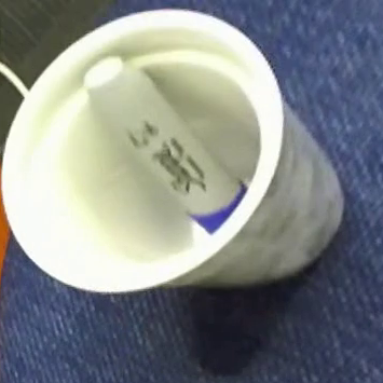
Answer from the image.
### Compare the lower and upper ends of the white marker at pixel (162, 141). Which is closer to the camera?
The upper end

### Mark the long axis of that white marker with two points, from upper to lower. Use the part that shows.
(93, 66) and (232, 218)

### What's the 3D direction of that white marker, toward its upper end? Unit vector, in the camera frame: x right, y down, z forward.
x=-0.61, y=-0.72, z=-0.35

